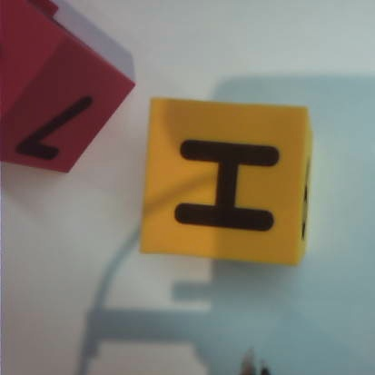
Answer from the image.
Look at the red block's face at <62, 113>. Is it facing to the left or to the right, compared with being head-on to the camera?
to the right
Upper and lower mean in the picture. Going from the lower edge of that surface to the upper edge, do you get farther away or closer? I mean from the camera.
closer
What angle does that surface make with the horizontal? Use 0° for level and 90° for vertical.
88 degrees
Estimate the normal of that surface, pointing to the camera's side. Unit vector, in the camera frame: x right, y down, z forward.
x=0.71, y=0.62, z=-0.33
